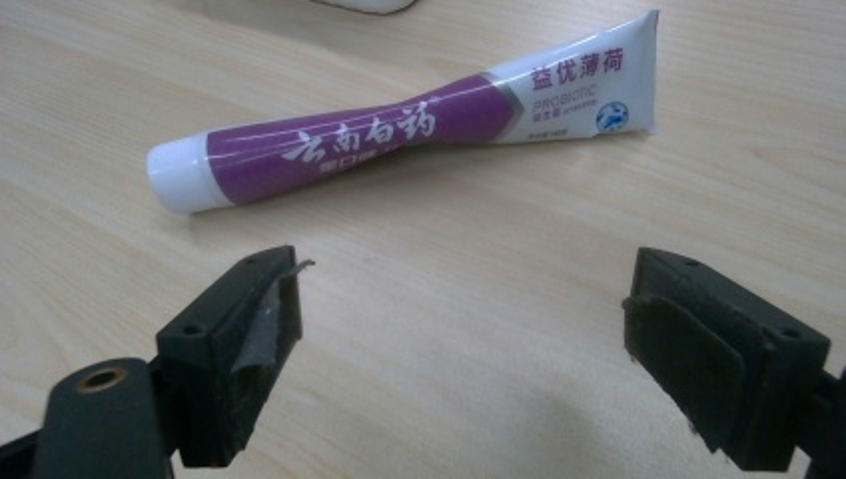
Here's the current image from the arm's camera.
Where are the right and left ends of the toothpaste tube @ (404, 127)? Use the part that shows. (661, 69) and (152, 185)
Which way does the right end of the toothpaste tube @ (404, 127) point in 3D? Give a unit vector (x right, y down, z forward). x=0.97, y=-0.24, z=0.06
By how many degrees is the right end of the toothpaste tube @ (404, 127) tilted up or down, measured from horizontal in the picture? Up by 13 degrees.
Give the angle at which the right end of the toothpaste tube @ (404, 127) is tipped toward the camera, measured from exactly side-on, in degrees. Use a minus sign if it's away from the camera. -6
